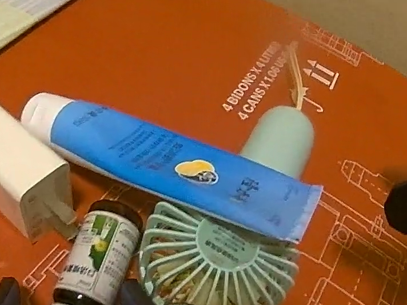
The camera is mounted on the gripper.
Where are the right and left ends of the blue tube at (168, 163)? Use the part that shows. (311, 220) and (23, 110)
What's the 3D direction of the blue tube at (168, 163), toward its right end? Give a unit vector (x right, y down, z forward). [0.92, 0.33, -0.21]
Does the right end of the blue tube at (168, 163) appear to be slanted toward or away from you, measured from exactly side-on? toward me
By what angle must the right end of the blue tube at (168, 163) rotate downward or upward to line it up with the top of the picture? turn it upward by 21 degrees
